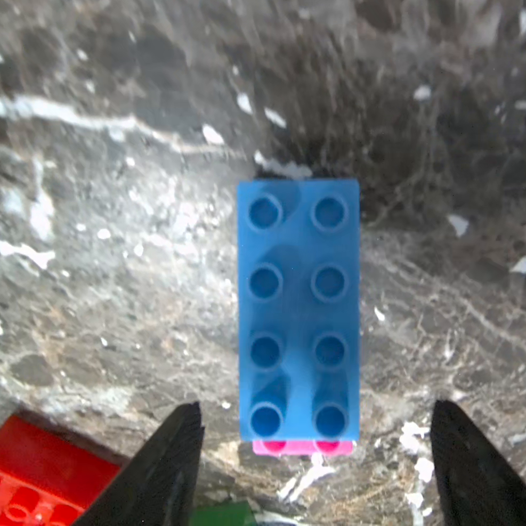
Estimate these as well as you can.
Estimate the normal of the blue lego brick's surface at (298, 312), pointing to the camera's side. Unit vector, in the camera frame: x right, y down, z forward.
[-0.10, 0.16, -0.98]
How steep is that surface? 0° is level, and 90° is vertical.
21°
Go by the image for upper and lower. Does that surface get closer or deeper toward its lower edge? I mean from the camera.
Deeper
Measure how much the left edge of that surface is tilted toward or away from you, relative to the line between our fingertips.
2° toward me
